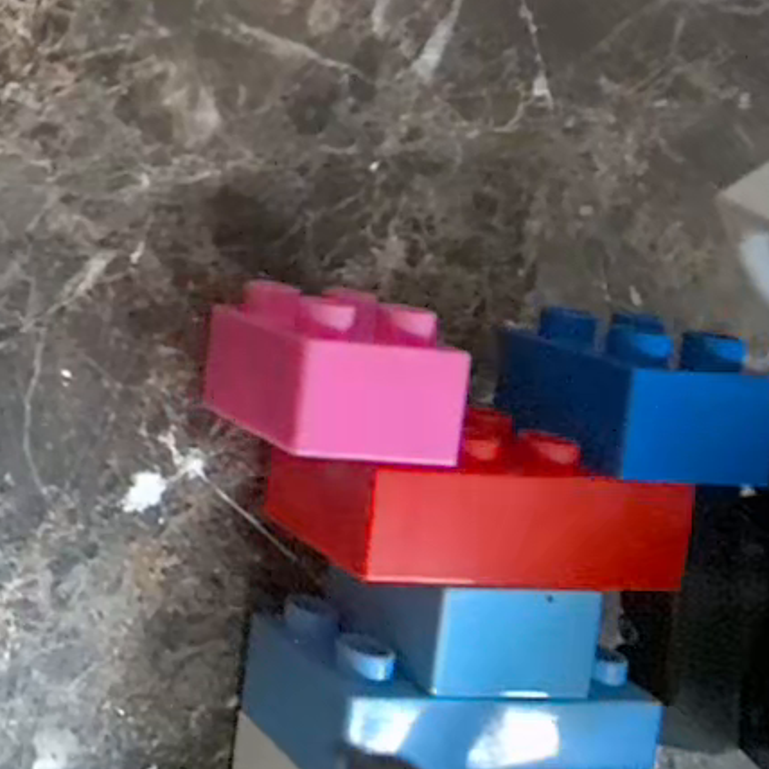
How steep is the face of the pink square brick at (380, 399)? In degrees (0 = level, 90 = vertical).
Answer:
16°
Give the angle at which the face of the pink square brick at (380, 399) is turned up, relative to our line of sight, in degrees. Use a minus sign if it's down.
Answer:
-17
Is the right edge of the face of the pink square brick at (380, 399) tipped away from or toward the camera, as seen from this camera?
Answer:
Away
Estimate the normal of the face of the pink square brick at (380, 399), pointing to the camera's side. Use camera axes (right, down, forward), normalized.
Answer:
x=0.55, y=0.24, z=-0.80
